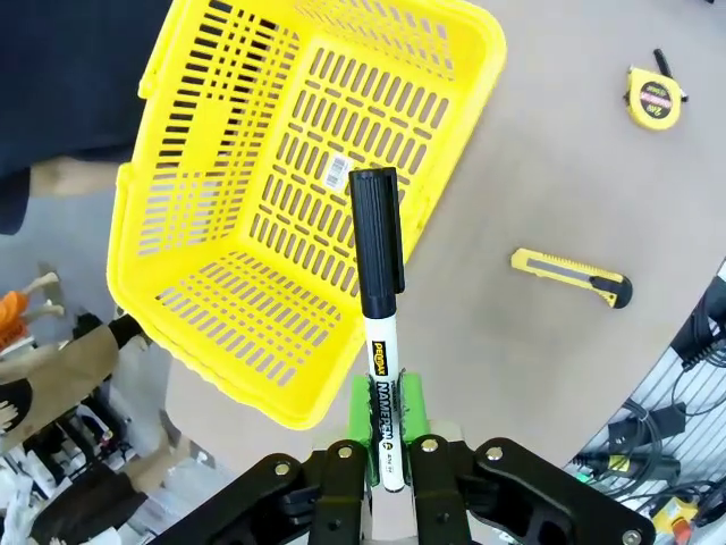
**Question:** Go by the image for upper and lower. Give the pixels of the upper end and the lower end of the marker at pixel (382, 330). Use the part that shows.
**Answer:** (372, 169) and (390, 491)

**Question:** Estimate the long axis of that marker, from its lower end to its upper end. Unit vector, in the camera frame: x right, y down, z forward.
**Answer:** x=-0.07, y=-0.99, z=-0.16

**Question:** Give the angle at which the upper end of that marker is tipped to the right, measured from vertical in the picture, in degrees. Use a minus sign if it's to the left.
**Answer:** -3

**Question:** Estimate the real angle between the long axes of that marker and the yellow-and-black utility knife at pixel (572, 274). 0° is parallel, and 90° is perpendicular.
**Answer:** 72°

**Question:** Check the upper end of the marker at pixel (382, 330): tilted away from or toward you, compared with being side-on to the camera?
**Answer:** toward

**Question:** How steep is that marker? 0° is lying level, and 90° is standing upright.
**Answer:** 7°

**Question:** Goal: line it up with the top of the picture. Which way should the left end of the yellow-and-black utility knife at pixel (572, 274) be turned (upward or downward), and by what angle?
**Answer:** turn it down by 19°

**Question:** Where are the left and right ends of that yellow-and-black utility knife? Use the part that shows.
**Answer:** (512, 254) and (632, 294)

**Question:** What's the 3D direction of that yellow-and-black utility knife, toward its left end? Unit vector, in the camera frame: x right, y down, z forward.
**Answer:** x=-0.92, y=-0.29, z=0.27

